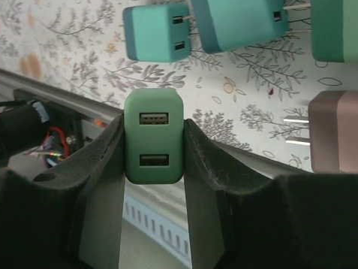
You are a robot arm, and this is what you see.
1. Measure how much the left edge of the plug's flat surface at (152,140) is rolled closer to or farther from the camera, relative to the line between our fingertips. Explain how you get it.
Normal (right, down, forward): [0.09, 0.19, -0.98]
Line between the fingertips: [1.00, 0.00, 0.06]
Result: Closer by 2 degrees.
